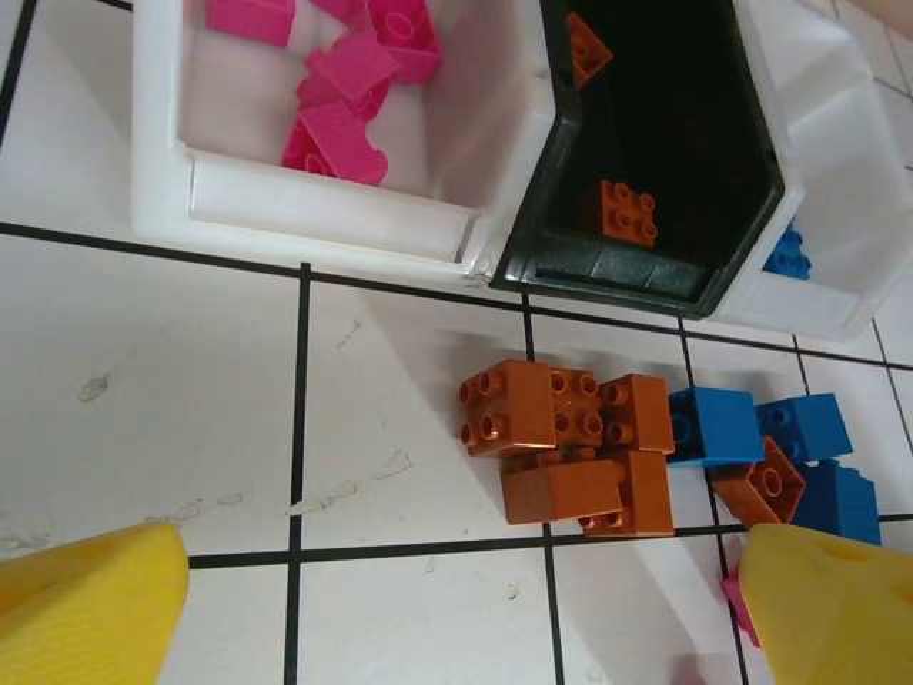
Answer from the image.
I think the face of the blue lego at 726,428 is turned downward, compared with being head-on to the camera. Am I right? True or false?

false

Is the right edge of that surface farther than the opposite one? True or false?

true

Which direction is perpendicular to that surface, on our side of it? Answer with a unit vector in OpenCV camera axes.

[0.44, -0.30, -0.84]

